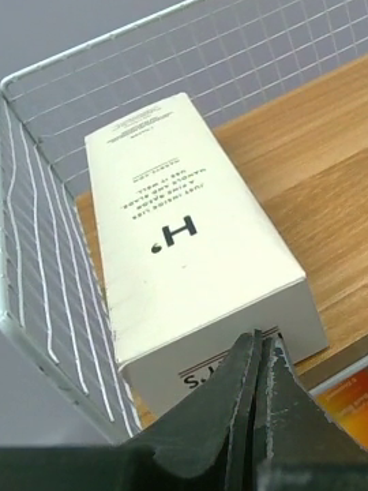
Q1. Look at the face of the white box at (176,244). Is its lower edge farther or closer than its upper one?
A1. Closer.

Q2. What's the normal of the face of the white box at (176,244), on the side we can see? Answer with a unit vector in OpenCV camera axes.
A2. [-0.37, -0.74, -0.55]

